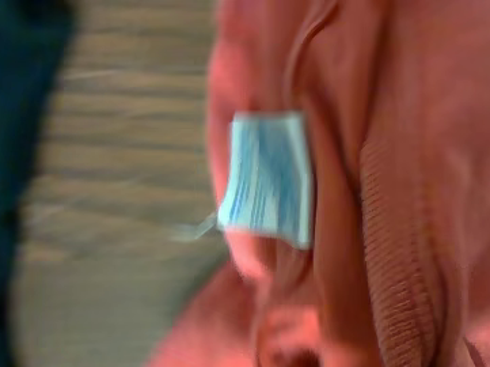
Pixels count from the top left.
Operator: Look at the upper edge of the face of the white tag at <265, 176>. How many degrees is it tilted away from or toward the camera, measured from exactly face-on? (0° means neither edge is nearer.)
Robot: Away by 9 degrees
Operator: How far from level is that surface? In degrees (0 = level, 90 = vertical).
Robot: 21 degrees
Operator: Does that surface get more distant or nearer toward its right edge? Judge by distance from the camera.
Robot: Nearer
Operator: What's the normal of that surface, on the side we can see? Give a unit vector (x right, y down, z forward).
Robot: [-0.54, -0.12, -0.83]
